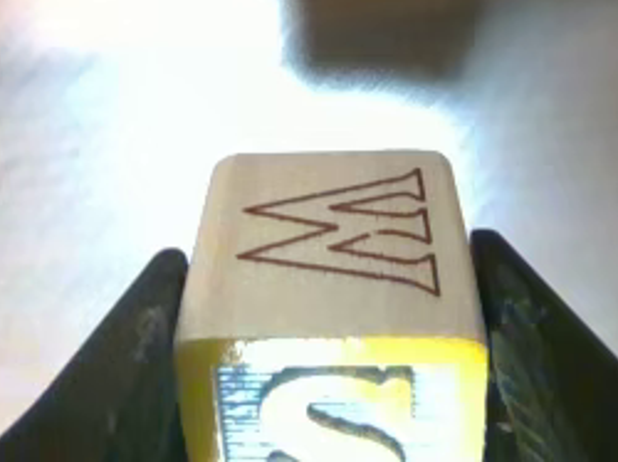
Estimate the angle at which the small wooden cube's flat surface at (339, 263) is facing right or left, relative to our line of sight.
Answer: 1 degree left
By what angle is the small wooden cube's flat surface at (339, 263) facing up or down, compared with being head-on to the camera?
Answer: 45 degrees up
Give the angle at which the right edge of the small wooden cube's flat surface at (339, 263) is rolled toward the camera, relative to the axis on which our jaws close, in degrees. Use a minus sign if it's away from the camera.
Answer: 2
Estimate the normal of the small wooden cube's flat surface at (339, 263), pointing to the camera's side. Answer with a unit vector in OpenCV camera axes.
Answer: x=-0.03, y=-0.73, z=-0.68
